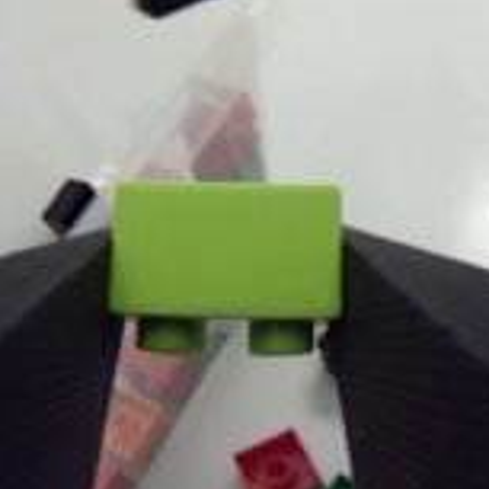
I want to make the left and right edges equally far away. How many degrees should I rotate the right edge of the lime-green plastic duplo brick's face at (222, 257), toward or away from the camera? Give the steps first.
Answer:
Normal (right, down, forward): x=0.05, y=-0.05, z=-1.00
Result: Turn it 1 degree toward the camera
